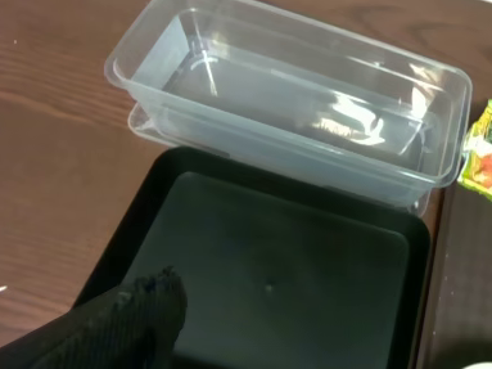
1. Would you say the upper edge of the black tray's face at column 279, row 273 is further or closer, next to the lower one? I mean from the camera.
Further.
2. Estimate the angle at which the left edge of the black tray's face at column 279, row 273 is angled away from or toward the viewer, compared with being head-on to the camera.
1° away from the viewer.
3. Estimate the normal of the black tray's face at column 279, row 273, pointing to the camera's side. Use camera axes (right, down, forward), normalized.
(-0.08, -0.38, -0.92)
